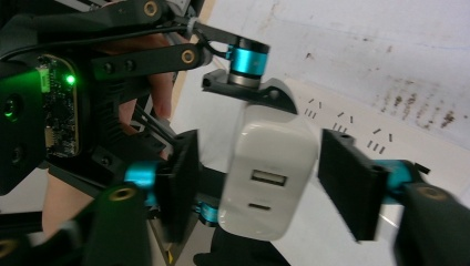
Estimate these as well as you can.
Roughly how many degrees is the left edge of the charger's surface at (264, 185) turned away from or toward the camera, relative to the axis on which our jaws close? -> Away by 7 degrees.
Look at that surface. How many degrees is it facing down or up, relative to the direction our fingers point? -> Down by 3 degrees.
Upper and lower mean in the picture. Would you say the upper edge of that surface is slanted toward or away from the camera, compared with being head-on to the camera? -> Toward.
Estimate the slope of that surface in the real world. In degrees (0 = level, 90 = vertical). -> 49 degrees.
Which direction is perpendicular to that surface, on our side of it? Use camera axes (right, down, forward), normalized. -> x=-0.11, y=0.35, z=-0.93
